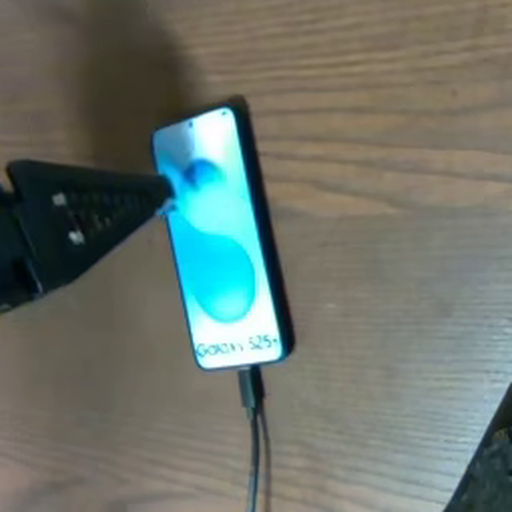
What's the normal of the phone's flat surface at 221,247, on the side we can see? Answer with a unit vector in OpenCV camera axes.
[-0.69, 0.15, -0.71]
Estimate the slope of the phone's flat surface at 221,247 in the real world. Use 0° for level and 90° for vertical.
1°
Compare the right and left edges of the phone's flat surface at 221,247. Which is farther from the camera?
left
